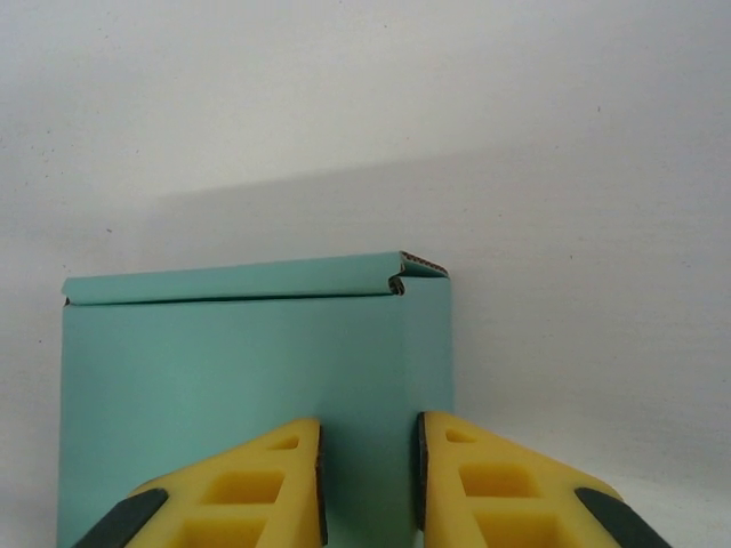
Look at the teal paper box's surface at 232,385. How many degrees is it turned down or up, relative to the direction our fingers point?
29 degrees up
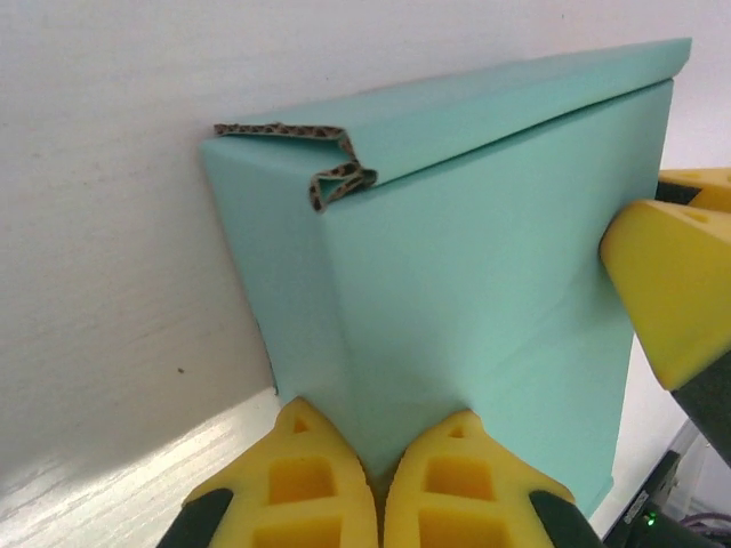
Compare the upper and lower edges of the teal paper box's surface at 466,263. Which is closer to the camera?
Upper
